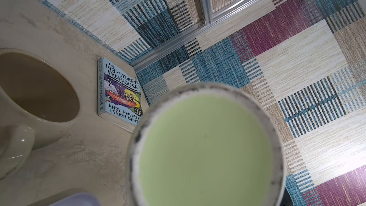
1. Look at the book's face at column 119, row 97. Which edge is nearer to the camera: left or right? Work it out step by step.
Normal (right, down, forward): x=0.82, y=-0.51, z=-0.26
Result: left
